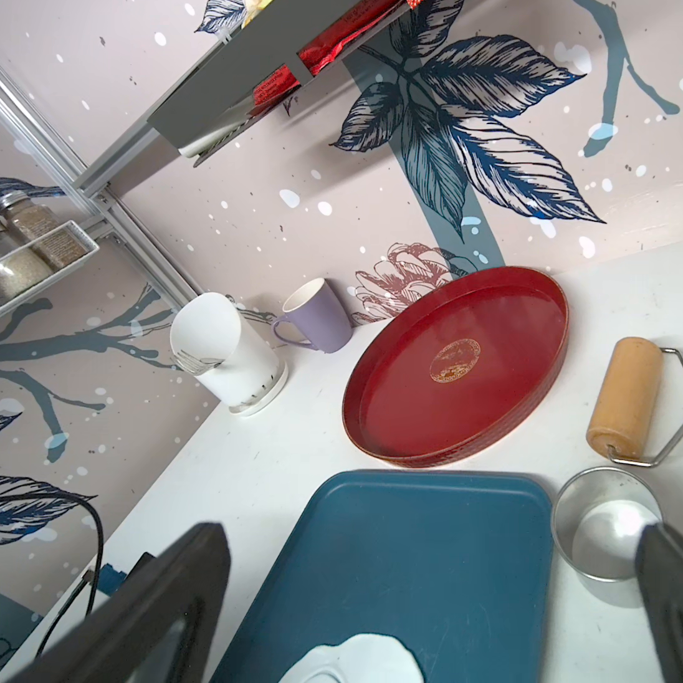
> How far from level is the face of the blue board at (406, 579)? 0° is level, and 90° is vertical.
1 degree
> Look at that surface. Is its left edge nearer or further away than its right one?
further away
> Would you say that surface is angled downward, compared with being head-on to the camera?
no
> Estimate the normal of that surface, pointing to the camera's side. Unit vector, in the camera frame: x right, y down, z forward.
(-0.55, -0.74, -0.38)
